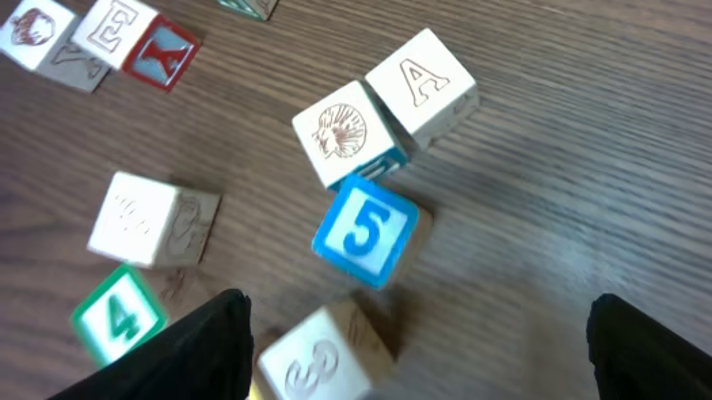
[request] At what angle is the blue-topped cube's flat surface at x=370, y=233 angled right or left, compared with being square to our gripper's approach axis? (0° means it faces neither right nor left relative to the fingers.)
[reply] 10 degrees left.
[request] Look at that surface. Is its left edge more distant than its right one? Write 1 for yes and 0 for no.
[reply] 1
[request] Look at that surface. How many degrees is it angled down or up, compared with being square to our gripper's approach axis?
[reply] 37 degrees up.
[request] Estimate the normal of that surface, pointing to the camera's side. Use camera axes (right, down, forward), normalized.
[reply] (-0.30, -0.11, -0.95)
